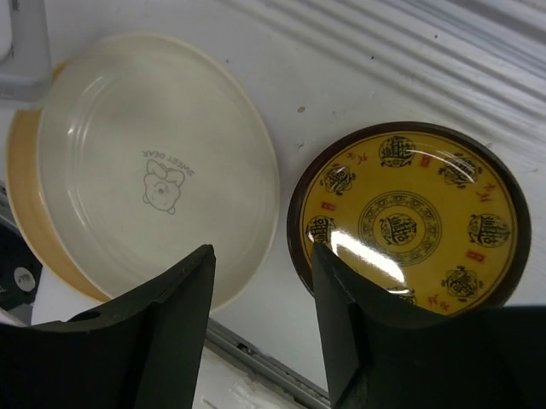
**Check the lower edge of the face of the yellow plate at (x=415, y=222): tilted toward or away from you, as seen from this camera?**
Away from me.

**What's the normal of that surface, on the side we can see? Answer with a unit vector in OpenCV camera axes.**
[-0.32, 0.24, -0.92]

